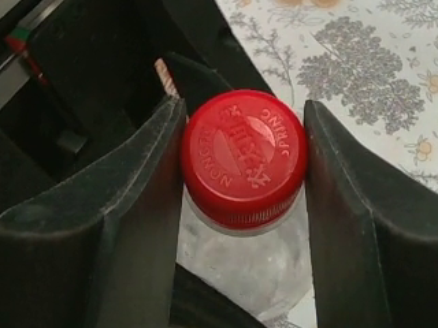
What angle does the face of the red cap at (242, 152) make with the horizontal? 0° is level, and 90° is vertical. 21°
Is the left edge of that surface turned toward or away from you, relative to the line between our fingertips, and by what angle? 0°
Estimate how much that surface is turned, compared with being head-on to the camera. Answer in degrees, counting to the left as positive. 1
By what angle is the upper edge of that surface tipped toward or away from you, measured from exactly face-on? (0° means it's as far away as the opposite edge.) Away by 19°
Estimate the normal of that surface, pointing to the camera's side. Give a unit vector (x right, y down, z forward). [-0.06, -0.31, -0.95]
